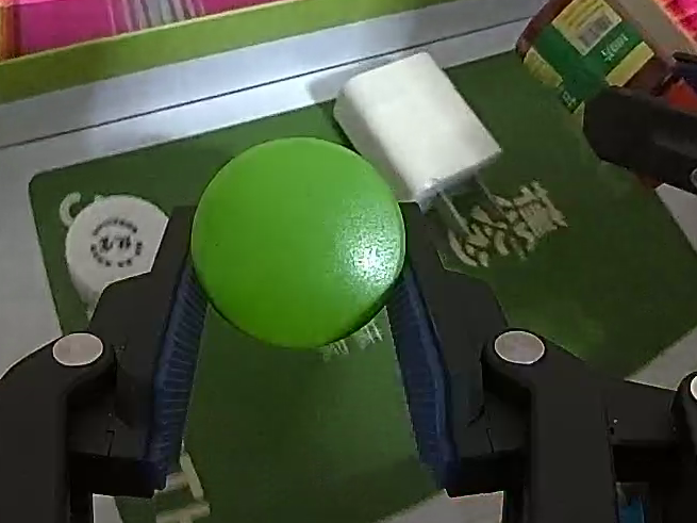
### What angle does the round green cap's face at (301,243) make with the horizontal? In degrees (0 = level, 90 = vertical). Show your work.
Normal (right, down, forward): [0.08, -0.12, -0.99]
Up: [0.20, -0.40, -0.89]
Result: 19°

